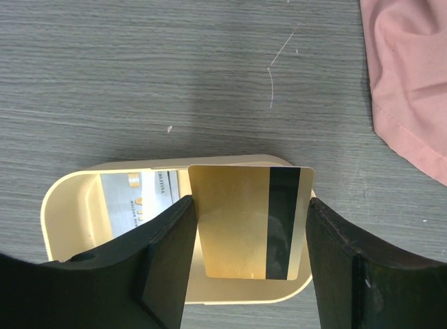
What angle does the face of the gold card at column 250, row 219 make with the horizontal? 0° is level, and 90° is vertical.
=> 20 degrees
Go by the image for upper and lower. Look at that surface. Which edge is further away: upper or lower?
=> lower
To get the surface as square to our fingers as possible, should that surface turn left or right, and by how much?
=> turn it right by 1 degree
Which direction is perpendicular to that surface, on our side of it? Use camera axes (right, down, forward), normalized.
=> (-0.11, 0.51, -0.85)
